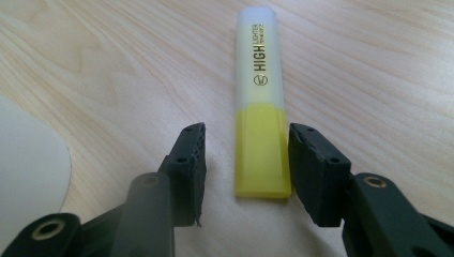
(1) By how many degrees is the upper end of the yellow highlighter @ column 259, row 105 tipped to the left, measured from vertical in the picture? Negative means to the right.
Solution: 2
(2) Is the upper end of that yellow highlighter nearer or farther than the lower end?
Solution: Farther.
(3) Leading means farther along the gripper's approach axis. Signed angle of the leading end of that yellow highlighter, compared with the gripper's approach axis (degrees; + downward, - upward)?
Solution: -44
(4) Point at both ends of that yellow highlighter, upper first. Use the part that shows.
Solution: column 255, row 7 and column 262, row 198
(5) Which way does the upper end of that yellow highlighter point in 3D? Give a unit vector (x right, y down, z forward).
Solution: (0.03, -0.88, 0.47)
